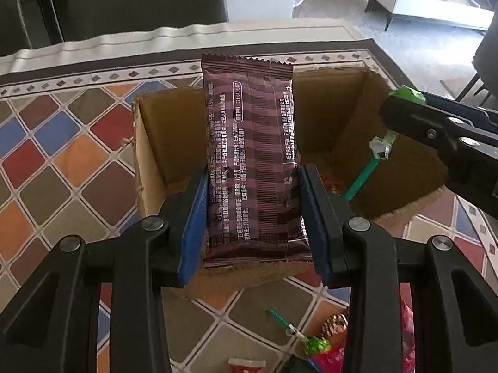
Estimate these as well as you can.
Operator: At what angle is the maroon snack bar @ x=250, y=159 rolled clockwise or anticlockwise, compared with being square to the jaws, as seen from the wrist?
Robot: 4° anticlockwise
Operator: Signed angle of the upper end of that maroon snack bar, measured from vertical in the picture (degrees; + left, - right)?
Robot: 3
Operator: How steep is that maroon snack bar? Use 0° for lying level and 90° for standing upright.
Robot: 21°
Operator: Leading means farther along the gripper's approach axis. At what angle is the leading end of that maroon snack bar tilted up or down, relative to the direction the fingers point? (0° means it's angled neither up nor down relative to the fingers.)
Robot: 50° up
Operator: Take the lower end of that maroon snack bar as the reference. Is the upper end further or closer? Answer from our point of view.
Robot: Further
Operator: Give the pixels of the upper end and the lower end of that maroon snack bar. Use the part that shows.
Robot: x=244, y=51 and x=257, y=266
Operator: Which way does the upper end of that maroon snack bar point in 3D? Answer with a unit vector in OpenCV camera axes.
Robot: [-0.05, -0.99, 0.12]
